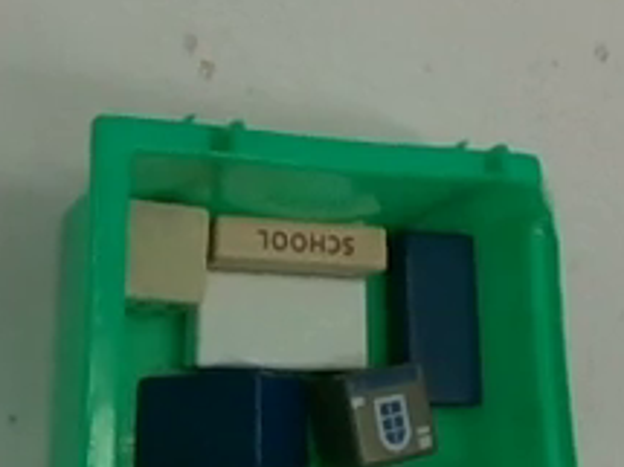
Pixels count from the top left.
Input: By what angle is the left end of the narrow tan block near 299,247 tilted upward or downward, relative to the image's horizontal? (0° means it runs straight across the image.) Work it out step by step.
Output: Ends: left 211,242; right 387,253
Result: 3 degrees up
